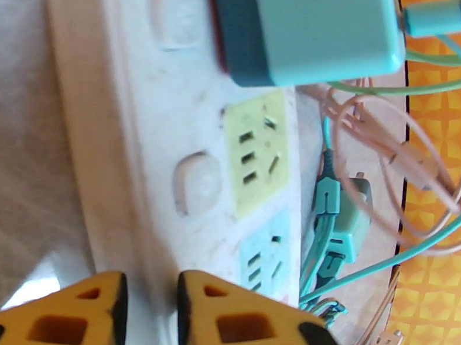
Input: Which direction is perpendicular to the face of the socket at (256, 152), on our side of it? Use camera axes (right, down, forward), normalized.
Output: [0.83, 0.09, -0.55]
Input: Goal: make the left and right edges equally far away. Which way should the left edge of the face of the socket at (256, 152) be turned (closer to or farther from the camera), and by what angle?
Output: Turn it farther from the camera by 60 degrees
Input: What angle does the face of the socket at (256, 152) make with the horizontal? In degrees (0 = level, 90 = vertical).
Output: 3 degrees
